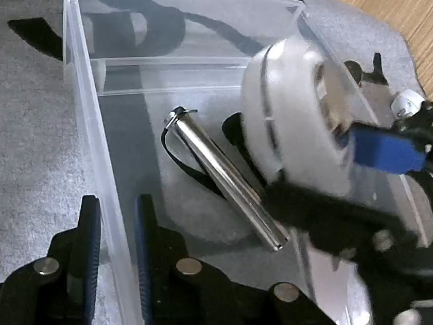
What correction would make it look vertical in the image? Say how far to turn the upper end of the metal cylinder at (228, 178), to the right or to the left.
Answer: Turn it 38 degrees right.
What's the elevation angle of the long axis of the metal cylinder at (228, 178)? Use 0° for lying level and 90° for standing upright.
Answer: 7 degrees.
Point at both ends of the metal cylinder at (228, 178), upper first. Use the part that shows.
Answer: (173, 110) and (280, 248)
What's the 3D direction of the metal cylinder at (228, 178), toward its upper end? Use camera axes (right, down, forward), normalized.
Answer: (-0.63, -0.78, -0.05)
